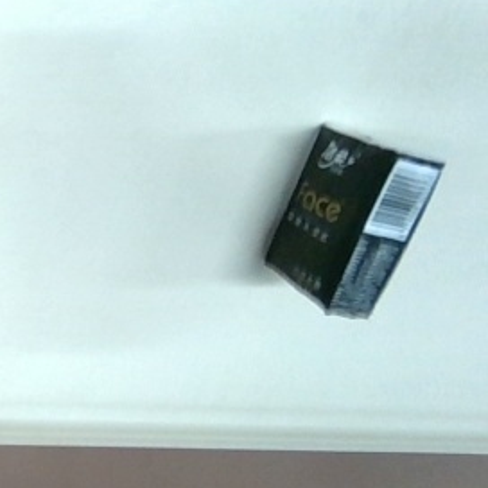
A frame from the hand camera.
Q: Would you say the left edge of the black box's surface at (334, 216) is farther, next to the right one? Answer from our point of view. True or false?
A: True.
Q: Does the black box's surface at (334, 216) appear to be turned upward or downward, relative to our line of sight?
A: Upward.
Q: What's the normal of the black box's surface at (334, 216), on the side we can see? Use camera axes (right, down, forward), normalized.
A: [-0.78, -0.18, -0.61]
